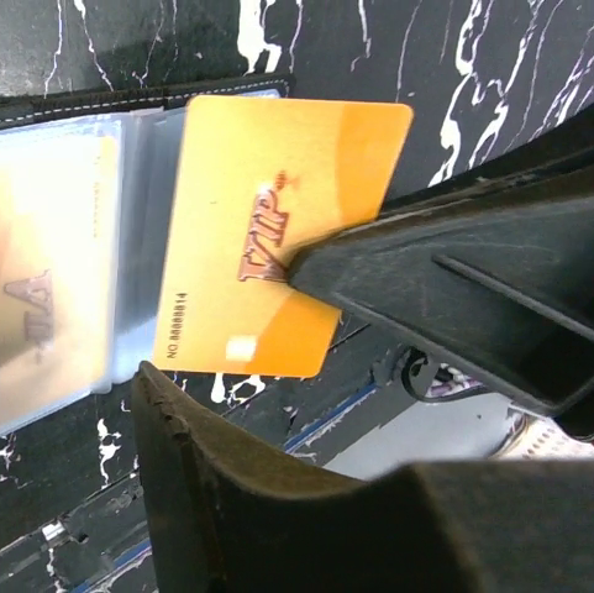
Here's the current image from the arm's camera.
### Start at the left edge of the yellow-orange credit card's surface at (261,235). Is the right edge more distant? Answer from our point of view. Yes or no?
yes

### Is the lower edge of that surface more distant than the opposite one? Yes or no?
yes

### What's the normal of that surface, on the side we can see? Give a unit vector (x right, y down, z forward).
(0.31, 0.51, -0.80)

